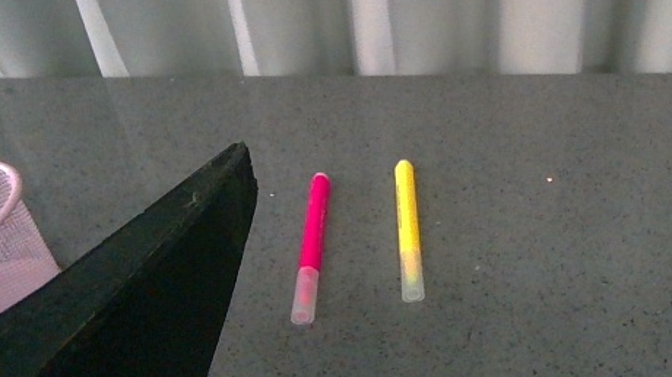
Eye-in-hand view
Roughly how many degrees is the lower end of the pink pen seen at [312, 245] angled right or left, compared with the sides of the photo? 8 degrees left
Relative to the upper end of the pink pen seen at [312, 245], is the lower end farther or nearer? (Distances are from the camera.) Nearer
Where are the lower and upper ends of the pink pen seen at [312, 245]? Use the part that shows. [301, 324] and [322, 173]
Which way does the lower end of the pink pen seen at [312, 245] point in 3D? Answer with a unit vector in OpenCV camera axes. x=-0.06, y=0.72, z=-0.70
